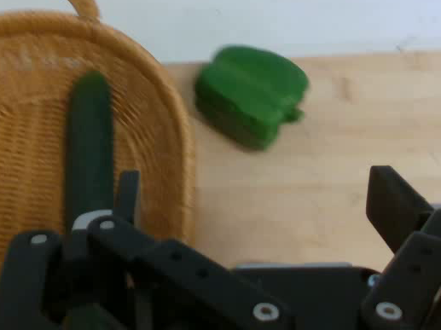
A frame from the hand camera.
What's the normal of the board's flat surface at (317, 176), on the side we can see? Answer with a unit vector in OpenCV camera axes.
[0.02, -0.30, -0.95]
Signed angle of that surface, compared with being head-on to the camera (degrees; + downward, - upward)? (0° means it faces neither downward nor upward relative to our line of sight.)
-17
